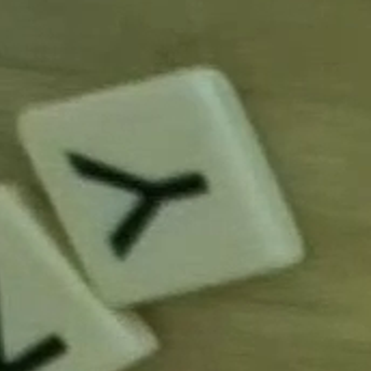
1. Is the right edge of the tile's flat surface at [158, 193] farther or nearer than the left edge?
nearer
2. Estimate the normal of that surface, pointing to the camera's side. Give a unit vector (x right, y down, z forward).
x=-0.50, y=0.12, z=-0.86
